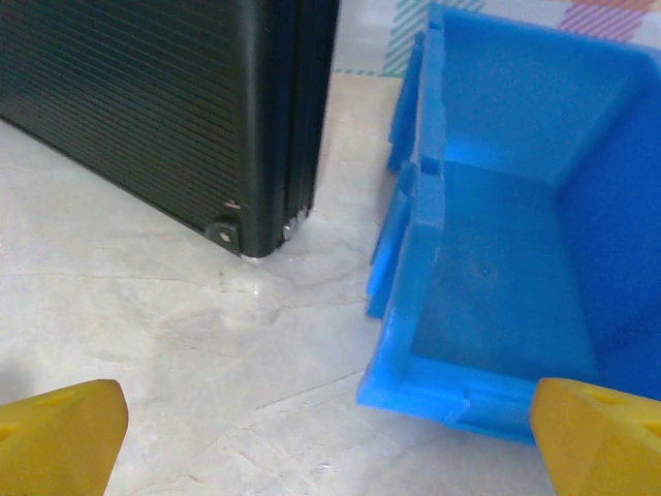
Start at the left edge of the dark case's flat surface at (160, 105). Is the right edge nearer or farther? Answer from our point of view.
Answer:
Nearer
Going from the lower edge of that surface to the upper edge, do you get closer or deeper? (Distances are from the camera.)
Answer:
Closer
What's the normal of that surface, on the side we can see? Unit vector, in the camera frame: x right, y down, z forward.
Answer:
x=-0.48, y=0.64, z=-0.59
